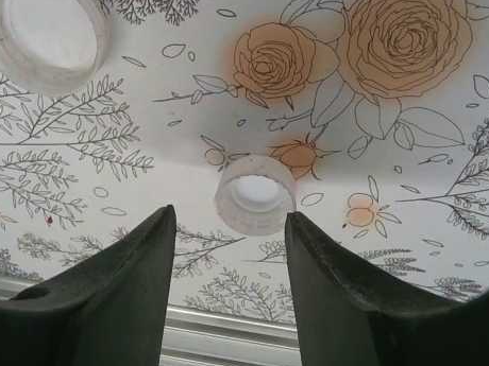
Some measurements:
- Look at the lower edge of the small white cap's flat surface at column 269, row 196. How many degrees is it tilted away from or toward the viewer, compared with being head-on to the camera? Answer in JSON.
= {"direction": "away", "degrees": 24}
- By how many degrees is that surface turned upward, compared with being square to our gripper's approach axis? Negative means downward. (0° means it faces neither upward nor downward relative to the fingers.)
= 30
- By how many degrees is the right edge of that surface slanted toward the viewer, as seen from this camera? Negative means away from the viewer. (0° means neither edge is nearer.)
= -7
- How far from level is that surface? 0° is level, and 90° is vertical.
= 17 deg.
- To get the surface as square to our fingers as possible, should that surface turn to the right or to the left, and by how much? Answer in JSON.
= {"turn": "left", "degrees": 2}
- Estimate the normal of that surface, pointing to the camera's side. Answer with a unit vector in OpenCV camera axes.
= [0.05, 0.37, -0.93]
